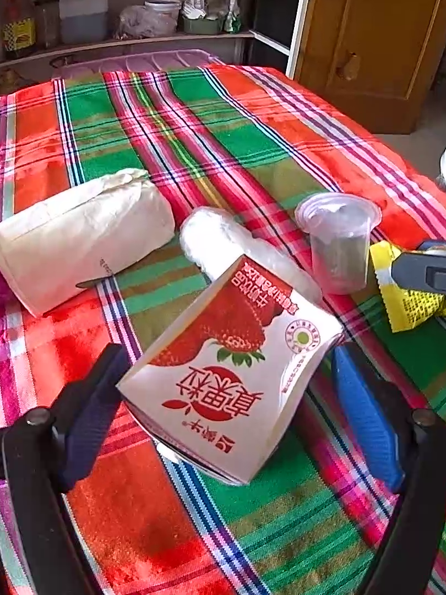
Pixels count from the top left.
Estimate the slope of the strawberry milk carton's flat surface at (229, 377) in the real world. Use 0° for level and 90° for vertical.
7 deg.
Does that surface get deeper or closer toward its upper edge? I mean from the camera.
Deeper.
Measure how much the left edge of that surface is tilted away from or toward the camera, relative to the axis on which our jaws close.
Toward by 11 deg.
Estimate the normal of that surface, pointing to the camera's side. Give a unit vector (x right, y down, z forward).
[0.19, -0.48, -0.86]
